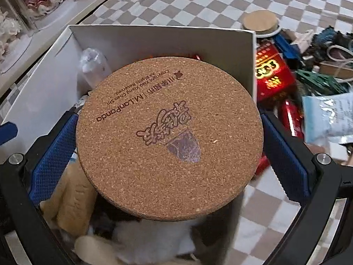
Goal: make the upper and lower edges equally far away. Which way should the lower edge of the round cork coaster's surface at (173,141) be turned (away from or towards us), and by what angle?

Turn it away from us by 23°.

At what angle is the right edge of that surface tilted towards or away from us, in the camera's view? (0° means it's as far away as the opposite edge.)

Towards us by 3°.

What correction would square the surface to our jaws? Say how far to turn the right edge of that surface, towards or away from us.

Turn it away from us by 4°.

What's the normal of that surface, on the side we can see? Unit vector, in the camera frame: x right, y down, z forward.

(-0.03, -0.43, -0.90)

